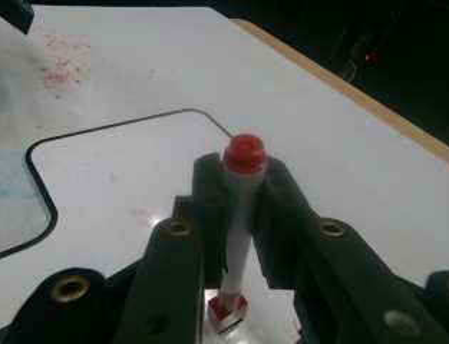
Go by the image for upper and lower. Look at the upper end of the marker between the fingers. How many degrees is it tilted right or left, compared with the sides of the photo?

Right by 6°.

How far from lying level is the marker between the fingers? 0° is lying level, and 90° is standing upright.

74°.

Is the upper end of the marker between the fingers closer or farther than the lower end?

Closer.

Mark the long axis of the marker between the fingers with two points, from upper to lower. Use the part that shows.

(x=248, y=135) and (x=228, y=333)

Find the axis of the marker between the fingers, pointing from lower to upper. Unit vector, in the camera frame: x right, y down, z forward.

[0.05, -0.85, -0.53]

